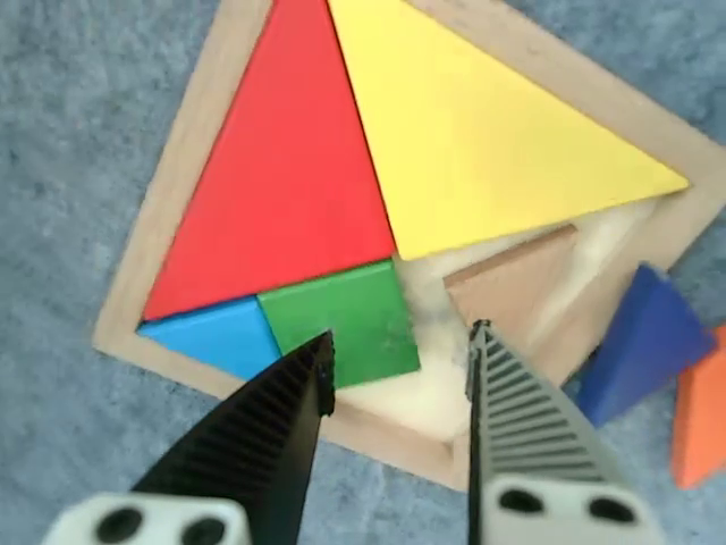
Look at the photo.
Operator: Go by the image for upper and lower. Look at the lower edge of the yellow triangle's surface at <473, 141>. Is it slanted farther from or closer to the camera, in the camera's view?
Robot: Farther.
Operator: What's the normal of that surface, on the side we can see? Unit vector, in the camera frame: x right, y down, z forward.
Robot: [0.01, 0.44, -0.90]
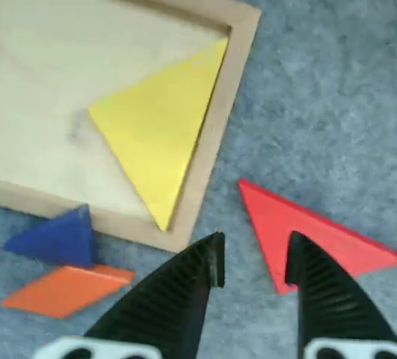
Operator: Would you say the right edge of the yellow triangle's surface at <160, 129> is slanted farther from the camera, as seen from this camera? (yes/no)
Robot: No.
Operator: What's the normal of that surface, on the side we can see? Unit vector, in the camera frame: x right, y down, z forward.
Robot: [-0.14, 0.32, -0.94]
